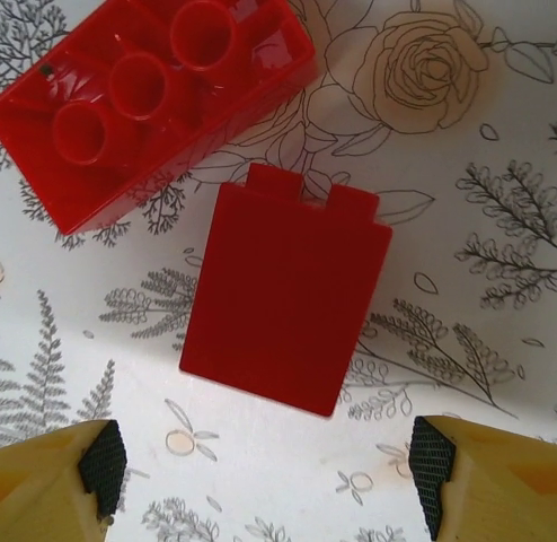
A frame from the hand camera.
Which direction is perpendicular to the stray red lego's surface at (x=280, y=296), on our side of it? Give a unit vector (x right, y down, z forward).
(-0.14, 0.20, -0.97)

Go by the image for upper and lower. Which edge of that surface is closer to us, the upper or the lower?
upper

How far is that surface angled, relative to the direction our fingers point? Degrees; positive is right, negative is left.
-10

